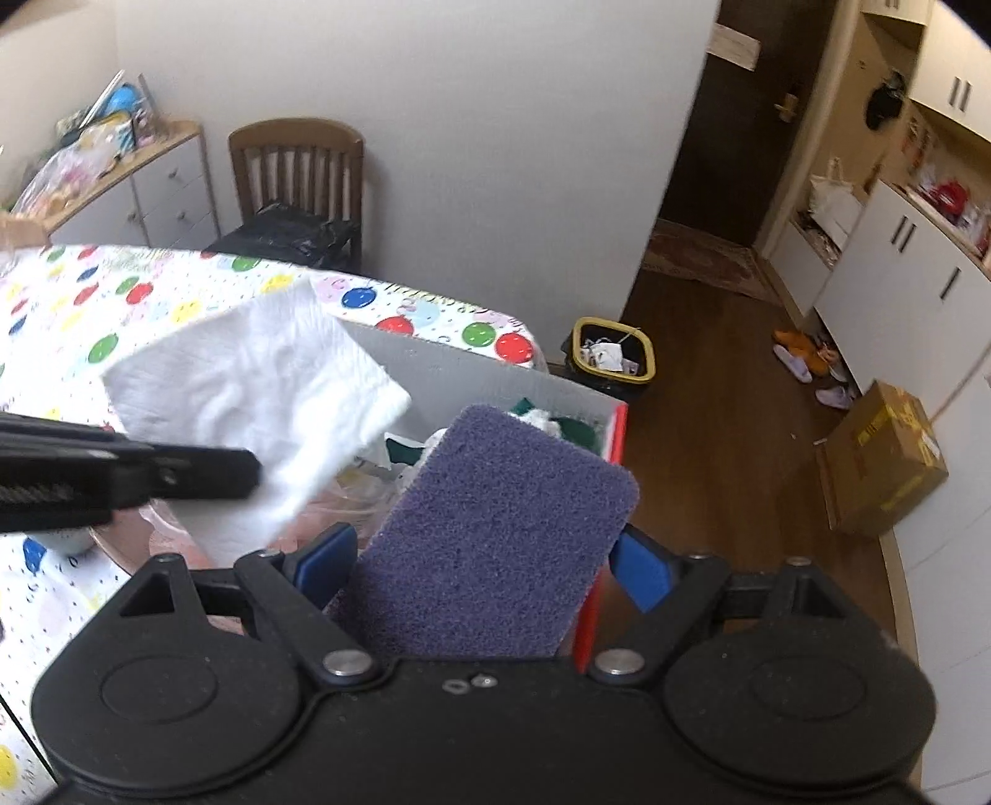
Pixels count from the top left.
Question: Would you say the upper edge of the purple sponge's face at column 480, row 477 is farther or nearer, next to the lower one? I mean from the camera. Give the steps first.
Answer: Normal (right, down, forward): (-0.07, -0.58, -0.81)
Result: farther

